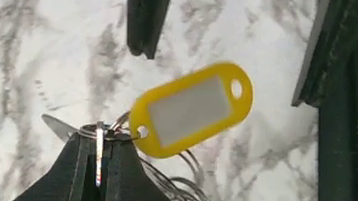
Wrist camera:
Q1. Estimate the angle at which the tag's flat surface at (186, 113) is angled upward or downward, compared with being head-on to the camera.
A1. 6° up

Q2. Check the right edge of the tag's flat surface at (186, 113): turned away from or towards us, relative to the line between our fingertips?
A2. away

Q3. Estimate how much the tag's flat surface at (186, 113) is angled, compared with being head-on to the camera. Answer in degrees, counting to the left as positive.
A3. -32

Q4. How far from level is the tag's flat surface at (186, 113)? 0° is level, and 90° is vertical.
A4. 44°

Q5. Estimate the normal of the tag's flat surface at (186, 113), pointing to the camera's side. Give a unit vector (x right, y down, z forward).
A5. (0.51, -0.11, -0.85)

